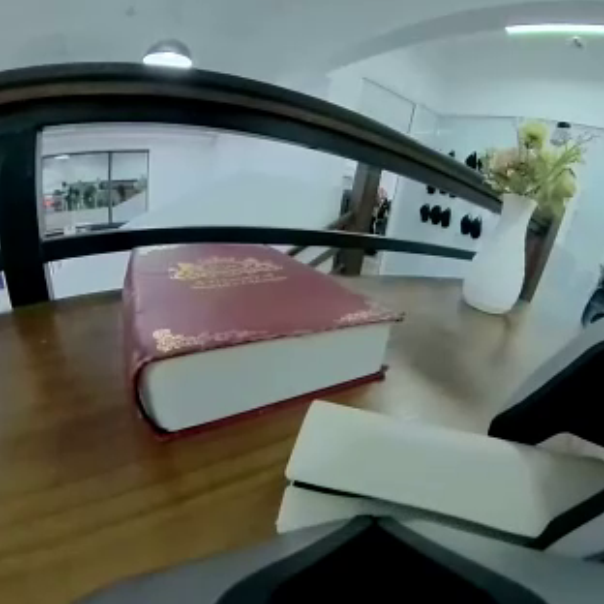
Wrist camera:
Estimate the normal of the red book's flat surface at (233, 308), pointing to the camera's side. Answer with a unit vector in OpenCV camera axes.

[0.08, -0.94, -0.33]

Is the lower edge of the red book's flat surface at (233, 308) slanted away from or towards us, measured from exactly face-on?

Towards us

